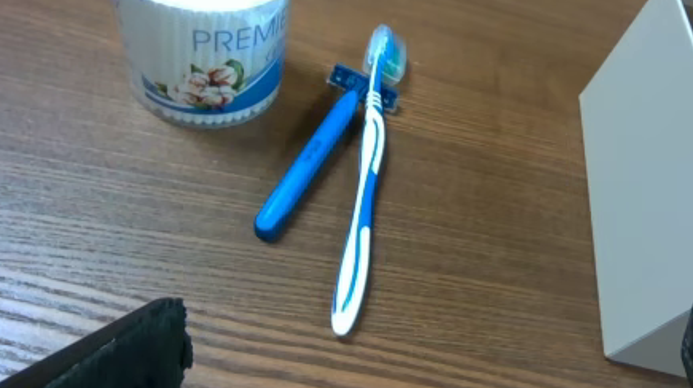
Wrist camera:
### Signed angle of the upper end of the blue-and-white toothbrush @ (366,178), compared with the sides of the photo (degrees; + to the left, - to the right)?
-8

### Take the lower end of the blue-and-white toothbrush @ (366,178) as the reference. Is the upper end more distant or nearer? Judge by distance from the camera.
More distant

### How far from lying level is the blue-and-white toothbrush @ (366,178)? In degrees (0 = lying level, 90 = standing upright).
4 degrees

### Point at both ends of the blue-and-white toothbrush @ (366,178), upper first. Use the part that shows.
(387,26) and (346,337)

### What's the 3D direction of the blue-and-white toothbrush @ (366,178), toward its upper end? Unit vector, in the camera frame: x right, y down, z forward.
[0.13, -0.85, 0.51]

